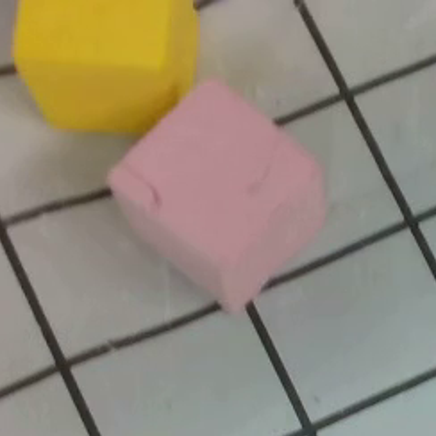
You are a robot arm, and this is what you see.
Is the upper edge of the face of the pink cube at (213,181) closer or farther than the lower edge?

Farther

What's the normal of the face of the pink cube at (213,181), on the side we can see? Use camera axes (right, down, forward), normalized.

(-0.12, -0.34, -0.93)

